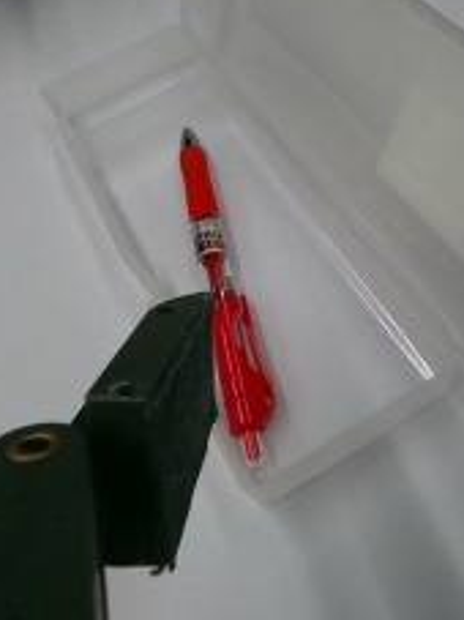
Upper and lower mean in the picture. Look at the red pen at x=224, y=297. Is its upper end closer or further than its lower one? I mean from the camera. Further.
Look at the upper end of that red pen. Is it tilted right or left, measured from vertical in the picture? Left.
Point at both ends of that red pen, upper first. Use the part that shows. x=183, y=129 and x=265, y=463
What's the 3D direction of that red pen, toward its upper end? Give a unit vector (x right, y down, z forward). [-0.21, -0.82, 0.53]
